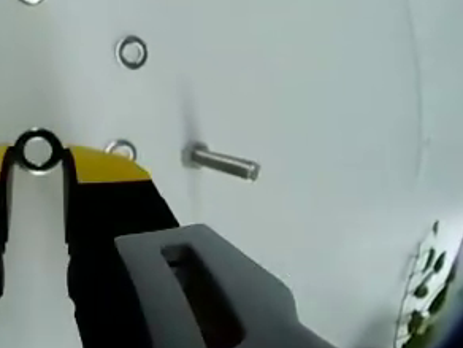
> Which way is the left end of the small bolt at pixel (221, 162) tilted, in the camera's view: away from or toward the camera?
Away
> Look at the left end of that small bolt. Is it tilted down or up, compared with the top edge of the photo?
Up
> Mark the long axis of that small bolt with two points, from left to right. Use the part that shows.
(182, 151) and (259, 172)
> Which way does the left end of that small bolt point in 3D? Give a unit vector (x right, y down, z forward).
[-0.54, -0.20, 0.82]
